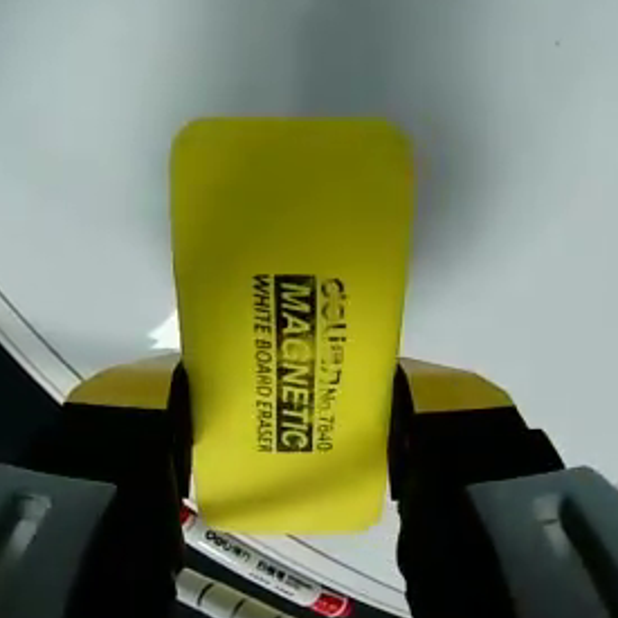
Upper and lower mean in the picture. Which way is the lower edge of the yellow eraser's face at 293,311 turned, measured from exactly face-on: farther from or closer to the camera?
Farther.
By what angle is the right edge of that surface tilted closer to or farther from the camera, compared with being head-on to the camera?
Farther by 1 degree.
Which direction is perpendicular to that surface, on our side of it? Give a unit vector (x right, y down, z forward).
[0.05, 0.31, -0.95]
